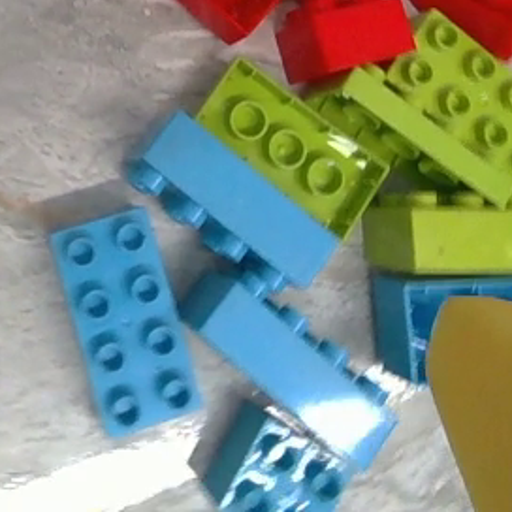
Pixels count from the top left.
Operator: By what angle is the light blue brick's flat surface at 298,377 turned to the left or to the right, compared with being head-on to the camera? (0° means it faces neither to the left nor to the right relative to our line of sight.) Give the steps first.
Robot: Normal (right, down, forward): x=0.34, y=0.11, z=-0.93
Result: Right by 23 degrees
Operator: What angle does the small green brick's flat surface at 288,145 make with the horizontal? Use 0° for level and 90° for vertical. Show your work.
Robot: Normal (right, down, forward): x=0.35, y=0.09, z=-0.93
Up: x=0.34, y=0.08, z=-0.94
Result: 1 degree
